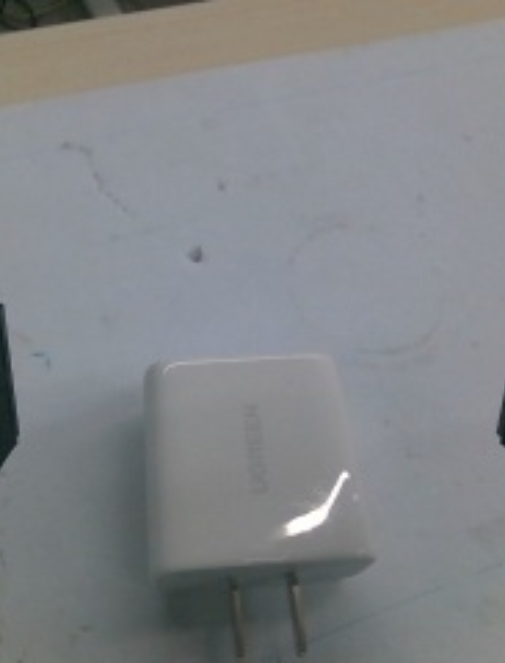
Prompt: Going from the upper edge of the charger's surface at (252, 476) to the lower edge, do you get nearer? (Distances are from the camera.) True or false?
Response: True.

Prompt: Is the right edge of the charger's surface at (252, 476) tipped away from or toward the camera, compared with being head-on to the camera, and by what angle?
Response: Away from the camera by 6°.

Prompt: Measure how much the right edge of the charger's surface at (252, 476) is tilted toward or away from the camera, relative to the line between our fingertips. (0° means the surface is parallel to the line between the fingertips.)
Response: Away from the camera by 2°.

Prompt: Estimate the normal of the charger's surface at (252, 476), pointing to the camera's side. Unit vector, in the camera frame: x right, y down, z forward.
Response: [0.09, -0.54, -0.83]

